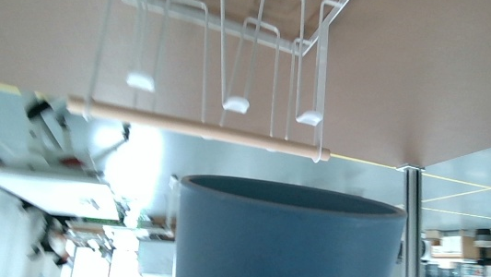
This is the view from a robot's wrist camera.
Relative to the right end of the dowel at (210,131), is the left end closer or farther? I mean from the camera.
Closer
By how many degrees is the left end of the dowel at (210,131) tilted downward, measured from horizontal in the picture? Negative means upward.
-12
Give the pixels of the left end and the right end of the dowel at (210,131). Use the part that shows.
(65,102) and (330,156)
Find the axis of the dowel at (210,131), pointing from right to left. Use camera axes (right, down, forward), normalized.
x=-0.95, y=-0.19, z=-0.25
